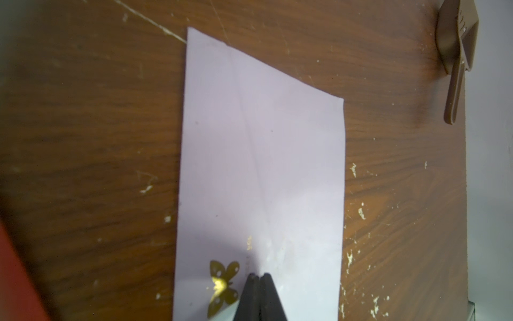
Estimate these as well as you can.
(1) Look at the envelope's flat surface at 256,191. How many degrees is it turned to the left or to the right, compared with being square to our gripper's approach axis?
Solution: right by 34 degrees
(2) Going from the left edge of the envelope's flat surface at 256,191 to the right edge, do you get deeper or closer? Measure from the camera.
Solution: deeper
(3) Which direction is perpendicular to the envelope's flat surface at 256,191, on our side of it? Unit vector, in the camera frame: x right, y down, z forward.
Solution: x=0.52, y=-0.05, z=-0.85
